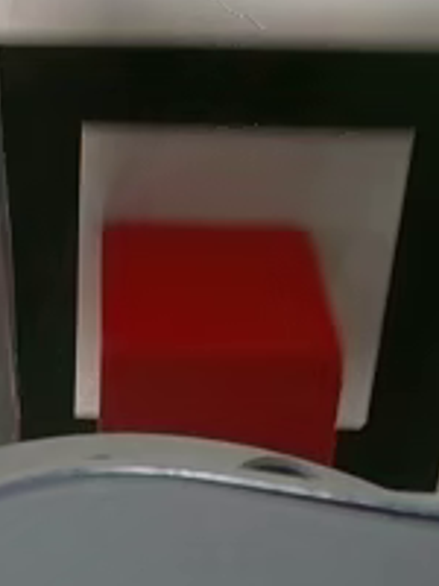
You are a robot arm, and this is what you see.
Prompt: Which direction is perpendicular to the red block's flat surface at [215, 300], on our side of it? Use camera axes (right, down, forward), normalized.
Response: (0.05, -0.80, -0.59)

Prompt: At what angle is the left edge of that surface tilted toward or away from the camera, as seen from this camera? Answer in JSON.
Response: {"direction": "toward", "degrees": 5}

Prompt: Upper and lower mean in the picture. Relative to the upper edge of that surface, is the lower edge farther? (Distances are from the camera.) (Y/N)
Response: N

